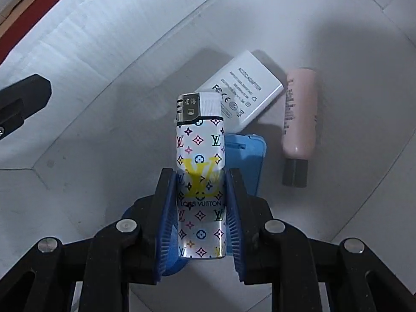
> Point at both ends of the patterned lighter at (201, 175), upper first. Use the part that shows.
(199, 92) and (203, 258)
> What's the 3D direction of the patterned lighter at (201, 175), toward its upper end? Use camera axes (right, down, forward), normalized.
[-0.03, -1.00, 0.07]
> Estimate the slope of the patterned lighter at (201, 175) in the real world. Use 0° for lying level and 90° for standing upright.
4°.
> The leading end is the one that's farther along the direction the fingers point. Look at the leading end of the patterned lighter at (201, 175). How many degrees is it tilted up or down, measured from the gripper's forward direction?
Up by 61°.
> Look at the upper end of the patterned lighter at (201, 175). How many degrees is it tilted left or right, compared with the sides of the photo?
Left by 1°.
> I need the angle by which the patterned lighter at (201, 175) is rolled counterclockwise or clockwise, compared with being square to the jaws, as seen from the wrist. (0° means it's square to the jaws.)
Counterclockwise by 2°.
